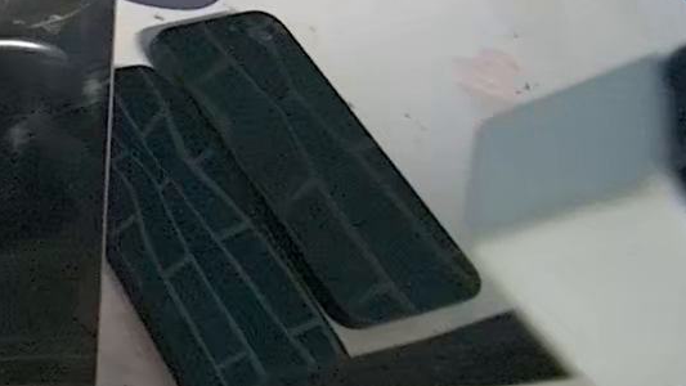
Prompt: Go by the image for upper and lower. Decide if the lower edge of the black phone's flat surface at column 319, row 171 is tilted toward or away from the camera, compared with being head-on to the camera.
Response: toward

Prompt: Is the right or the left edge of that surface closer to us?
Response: left

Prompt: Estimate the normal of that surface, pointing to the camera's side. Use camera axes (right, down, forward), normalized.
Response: x=0.62, y=-0.48, z=-0.62

